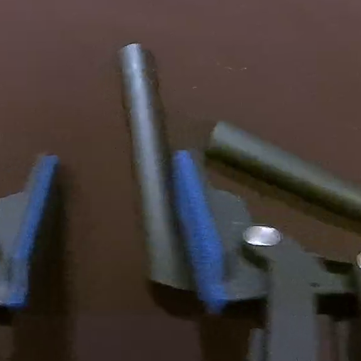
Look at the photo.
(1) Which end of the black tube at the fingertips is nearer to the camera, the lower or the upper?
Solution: Lower
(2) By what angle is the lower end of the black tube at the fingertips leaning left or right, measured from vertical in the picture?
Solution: Right by 8°
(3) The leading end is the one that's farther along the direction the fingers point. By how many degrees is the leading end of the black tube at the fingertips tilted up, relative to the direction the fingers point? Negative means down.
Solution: 35
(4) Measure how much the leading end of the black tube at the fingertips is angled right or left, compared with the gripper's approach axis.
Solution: Left by 5°
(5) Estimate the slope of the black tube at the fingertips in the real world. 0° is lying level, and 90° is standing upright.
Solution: 0°
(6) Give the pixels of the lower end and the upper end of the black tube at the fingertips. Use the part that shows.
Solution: (169, 292) and (134, 43)
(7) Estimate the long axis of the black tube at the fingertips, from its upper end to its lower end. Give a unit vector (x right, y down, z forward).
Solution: x=0.16, y=0.92, z=-0.37
